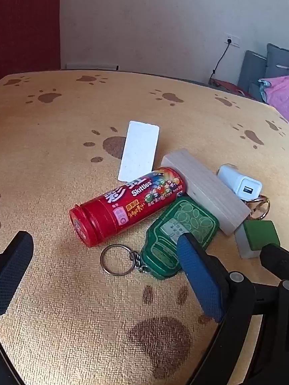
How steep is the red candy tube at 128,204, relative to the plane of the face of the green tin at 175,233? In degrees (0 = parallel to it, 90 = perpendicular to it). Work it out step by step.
Ends: right 180,176; left 76,231
Axis, left to right (right, down, forward): [0.76, -0.40, 0.52]
Other normal: [0.21, -0.64, -0.74]
Result: 2 degrees
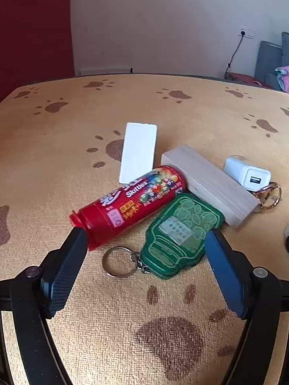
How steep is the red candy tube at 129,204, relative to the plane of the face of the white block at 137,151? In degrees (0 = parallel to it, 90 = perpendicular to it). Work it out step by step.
Ends: right 179,171; left 78,235
Axis, left to right (right, down, forward): [0.76, -0.48, 0.42]
Other normal: [-0.09, 0.01, -1.00]
Result: 30 degrees
